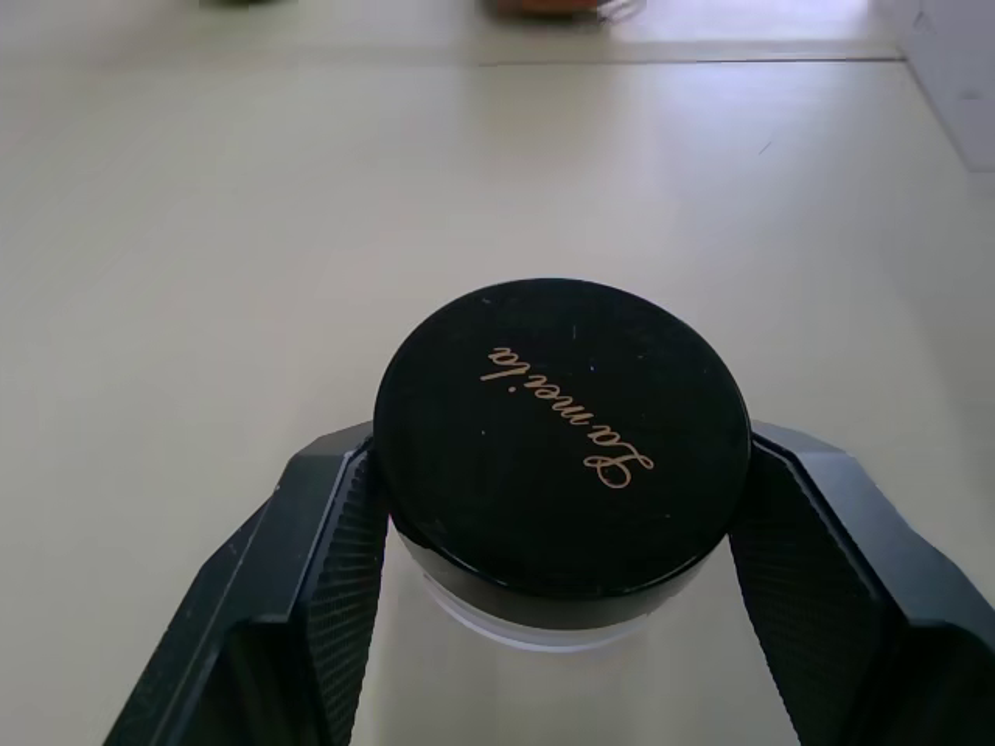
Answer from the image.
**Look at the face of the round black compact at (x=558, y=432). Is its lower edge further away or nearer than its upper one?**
Nearer.

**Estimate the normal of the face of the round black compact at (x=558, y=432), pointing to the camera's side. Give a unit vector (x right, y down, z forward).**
(-0.01, -0.58, -0.82)

